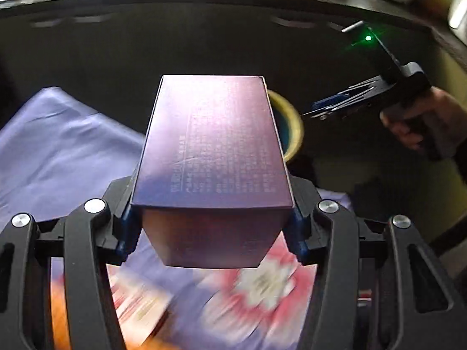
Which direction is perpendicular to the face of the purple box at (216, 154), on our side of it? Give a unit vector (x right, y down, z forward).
(0.05, -0.58, -0.82)
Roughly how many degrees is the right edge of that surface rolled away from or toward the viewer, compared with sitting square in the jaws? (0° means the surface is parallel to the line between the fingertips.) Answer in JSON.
{"direction": "toward", "degrees": 1}
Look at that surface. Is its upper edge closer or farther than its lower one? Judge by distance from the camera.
Farther.
